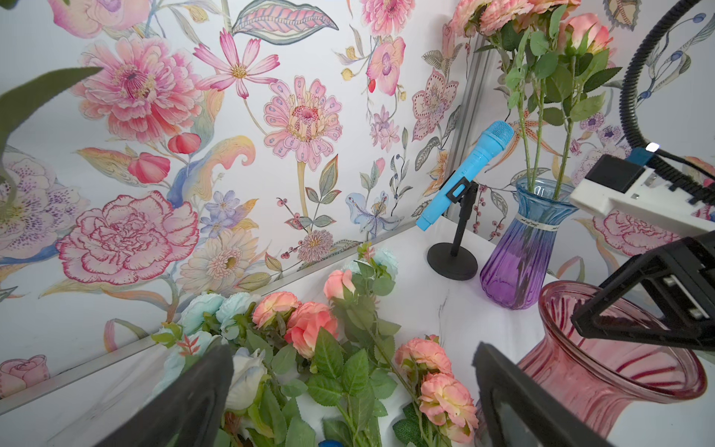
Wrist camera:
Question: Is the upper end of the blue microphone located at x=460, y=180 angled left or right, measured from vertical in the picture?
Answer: right

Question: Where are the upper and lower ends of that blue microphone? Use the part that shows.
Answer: x=507, y=123 and x=420, y=228

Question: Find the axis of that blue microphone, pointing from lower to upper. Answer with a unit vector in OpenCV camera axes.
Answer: x=0.60, y=-0.75, z=-0.28

